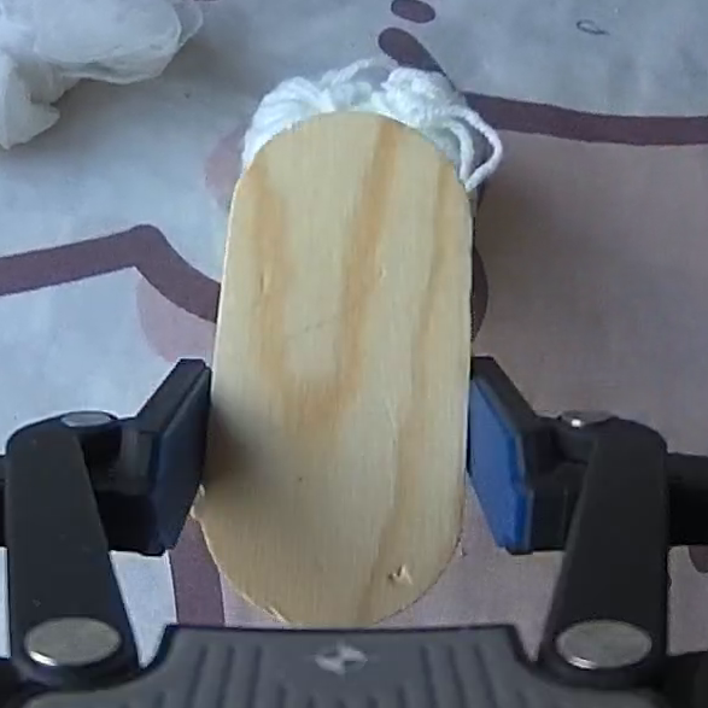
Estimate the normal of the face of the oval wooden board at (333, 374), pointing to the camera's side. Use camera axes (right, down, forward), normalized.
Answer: [0.06, -0.13, -0.99]
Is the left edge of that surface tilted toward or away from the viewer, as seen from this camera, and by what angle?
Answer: 2 degrees toward the viewer
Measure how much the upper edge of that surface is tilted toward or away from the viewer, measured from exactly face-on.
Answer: 6 degrees away from the viewer
